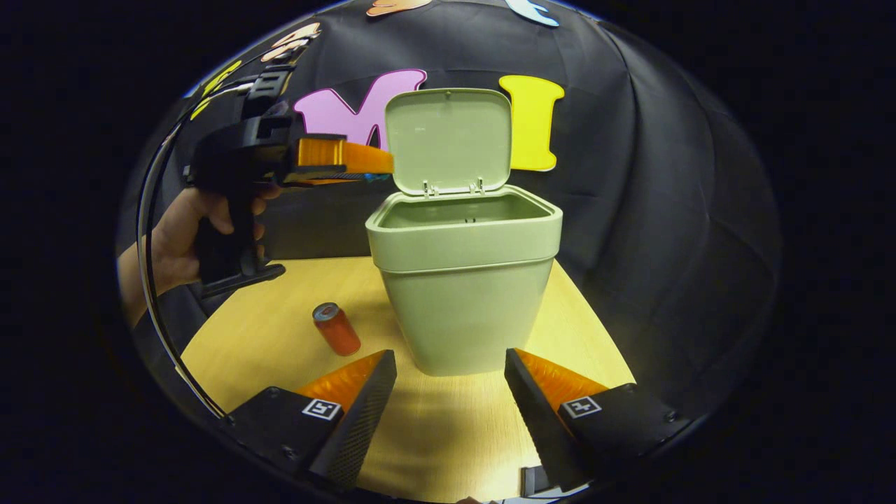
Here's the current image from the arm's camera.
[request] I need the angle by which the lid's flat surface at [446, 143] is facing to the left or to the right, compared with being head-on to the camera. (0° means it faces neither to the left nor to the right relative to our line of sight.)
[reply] 2° to the right
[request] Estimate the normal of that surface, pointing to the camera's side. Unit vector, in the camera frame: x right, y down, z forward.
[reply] (0.04, 0.54, -0.84)
